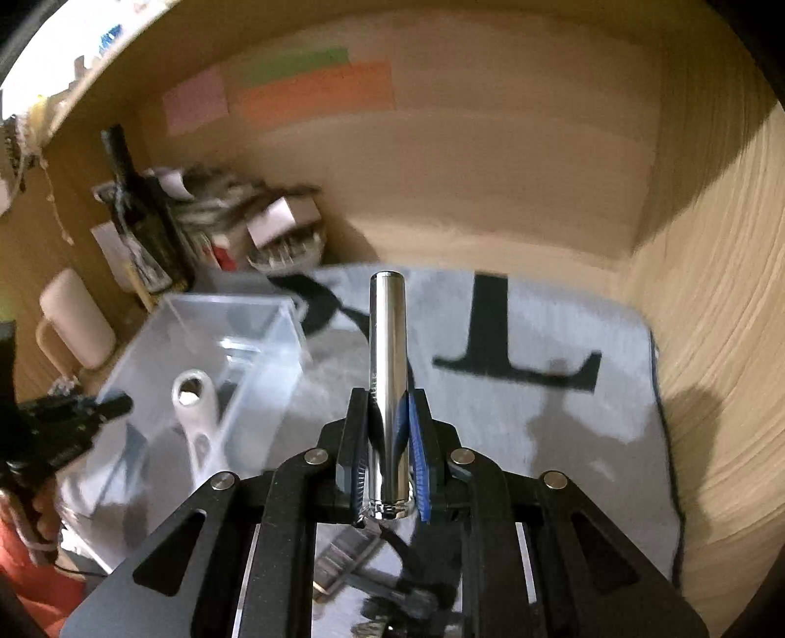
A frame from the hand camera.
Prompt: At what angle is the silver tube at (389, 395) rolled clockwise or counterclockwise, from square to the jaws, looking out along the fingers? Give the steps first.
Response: Ends: upper (389, 271); lower (388, 518)
Axis, lower to upper (right, down, forward): [0.00, -0.91, 0.42]
Fingers: [-0.03, -0.23, 0.97]
Result: 0 deg

